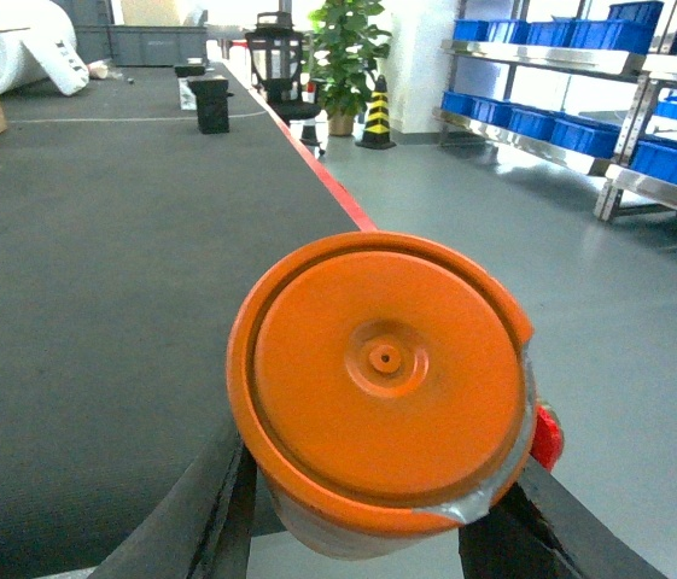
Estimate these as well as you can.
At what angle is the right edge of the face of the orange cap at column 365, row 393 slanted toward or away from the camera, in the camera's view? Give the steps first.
Normal (right, down, forward): (0.03, -0.18, -0.98)
Result: away by 5 degrees
